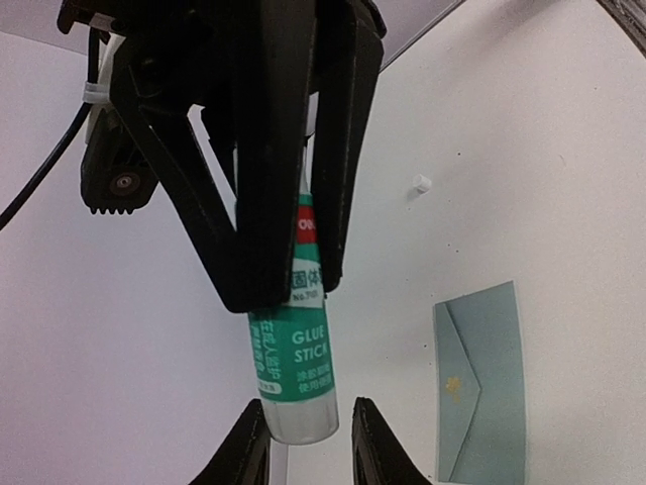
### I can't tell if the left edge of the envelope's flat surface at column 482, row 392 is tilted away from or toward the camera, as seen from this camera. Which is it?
Away from the camera

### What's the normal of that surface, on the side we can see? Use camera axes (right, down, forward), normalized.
x=-0.83, y=-0.25, z=-0.50

